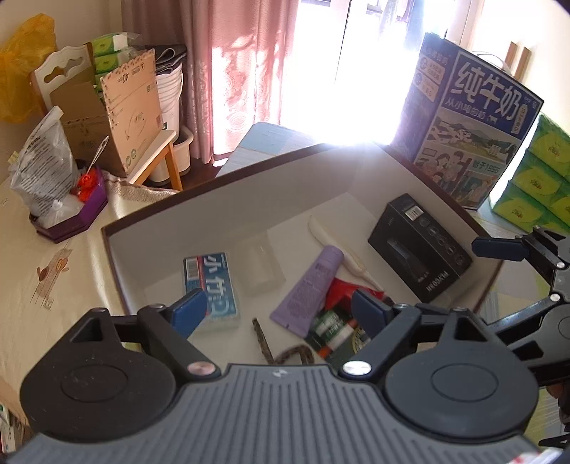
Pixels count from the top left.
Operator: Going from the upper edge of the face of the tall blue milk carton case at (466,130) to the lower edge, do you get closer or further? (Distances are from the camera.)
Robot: Further.
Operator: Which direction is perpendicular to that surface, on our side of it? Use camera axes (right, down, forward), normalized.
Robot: (0.00, 0.79, -0.62)
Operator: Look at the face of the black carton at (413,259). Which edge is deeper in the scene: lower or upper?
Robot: The lower edge.
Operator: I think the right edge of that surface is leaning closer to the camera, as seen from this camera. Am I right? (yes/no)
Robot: Yes.
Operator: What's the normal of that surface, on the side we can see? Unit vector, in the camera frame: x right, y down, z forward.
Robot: (-0.81, 0.38, -0.44)
